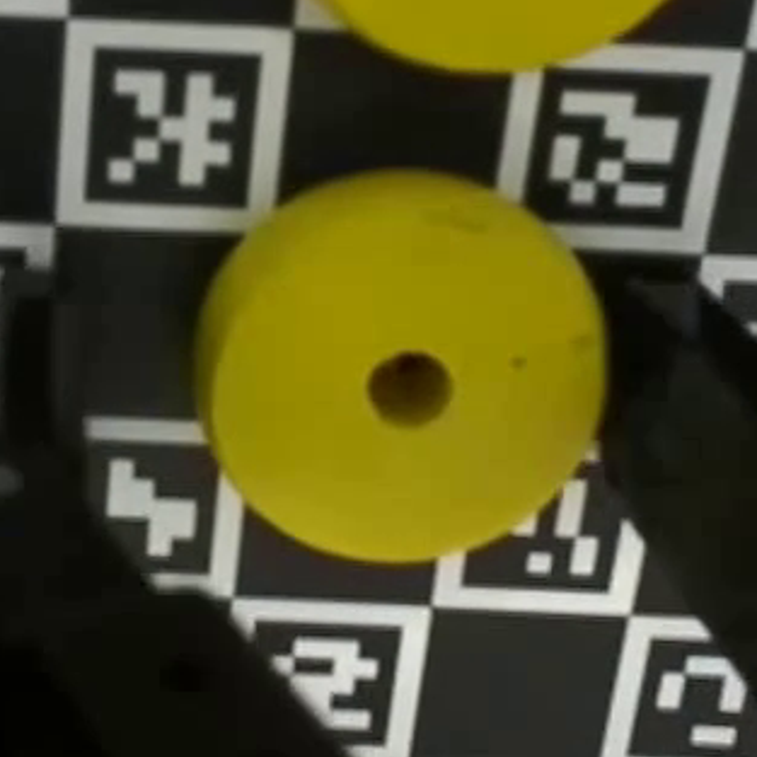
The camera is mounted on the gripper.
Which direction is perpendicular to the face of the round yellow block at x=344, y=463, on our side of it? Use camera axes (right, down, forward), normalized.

[0.16, 0.45, -0.88]

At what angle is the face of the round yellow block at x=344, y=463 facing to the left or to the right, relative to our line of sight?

to the right by 9 degrees

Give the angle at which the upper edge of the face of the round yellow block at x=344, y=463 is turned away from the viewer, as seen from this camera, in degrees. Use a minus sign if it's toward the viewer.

-30

